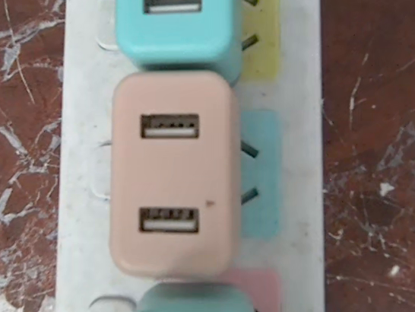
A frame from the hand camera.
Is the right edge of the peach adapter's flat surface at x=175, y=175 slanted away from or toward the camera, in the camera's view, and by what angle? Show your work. Normal (right, down, forward): [-0.08, -0.01, -1.00]
Result: 8° toward
